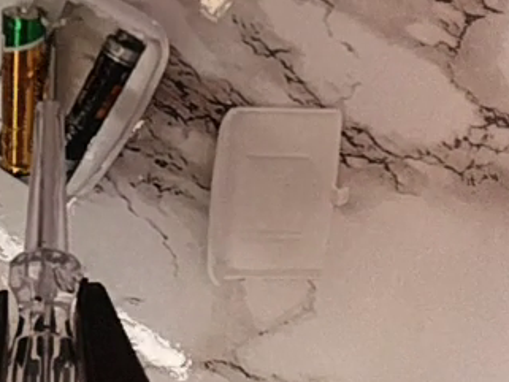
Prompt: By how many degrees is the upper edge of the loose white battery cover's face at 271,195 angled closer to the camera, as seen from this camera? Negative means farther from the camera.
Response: 18

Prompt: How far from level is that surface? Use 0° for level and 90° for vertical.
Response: 2 degrees

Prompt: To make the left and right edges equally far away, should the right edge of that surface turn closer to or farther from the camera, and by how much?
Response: Turn it closer to the camera by 10 degrees

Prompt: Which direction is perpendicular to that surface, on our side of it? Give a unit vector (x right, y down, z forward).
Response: (0.14, 0.29, -0.95)

